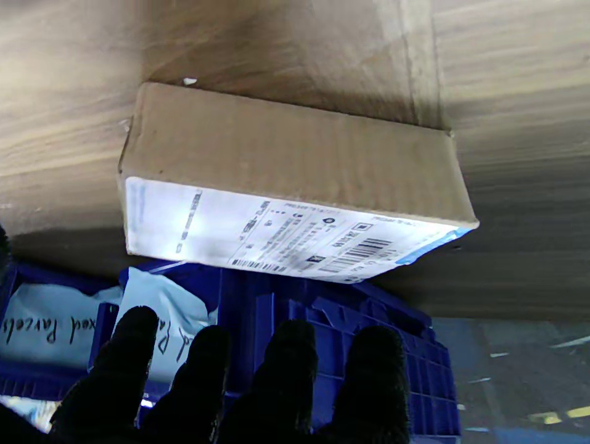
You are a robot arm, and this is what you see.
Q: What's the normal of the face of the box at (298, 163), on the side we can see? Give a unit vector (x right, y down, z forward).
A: [0.38, -0.43, -0.82]
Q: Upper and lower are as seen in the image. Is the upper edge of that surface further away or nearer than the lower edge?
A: Further away
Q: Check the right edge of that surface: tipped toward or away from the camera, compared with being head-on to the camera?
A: Away
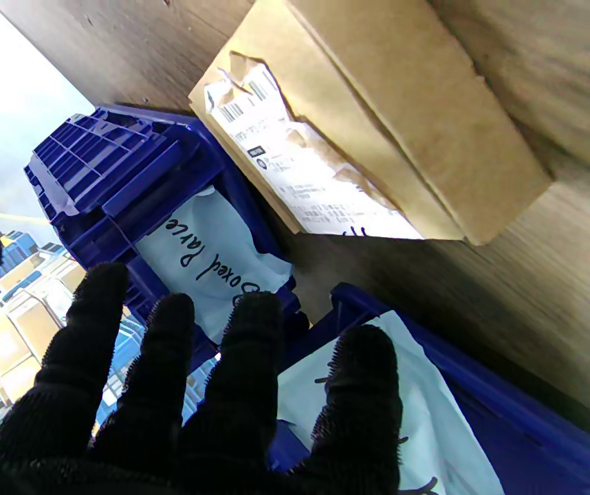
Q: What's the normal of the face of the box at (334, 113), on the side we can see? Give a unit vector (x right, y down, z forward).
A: [-0.68, 0.66, -0.32]
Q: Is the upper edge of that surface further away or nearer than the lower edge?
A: Nearer
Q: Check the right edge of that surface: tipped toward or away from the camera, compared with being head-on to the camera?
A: Toward
